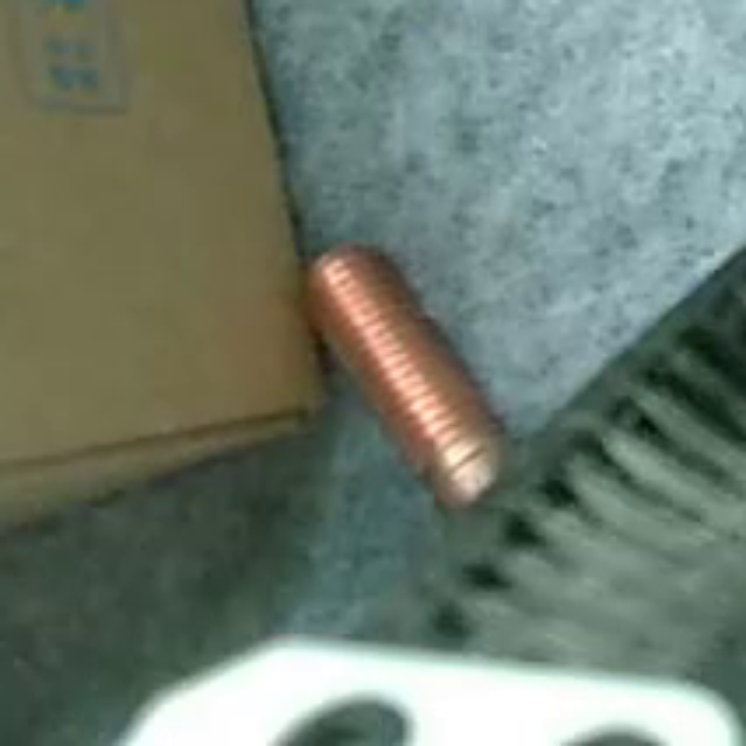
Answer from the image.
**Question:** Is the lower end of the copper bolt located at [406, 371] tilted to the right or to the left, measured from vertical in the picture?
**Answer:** to the right

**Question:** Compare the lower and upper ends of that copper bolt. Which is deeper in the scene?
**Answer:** the upper end

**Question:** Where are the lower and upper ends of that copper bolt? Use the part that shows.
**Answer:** [490, 487] and [322, 255]

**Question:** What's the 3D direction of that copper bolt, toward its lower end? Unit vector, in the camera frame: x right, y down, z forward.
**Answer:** x=0.52, y=0.75, z=-0.41

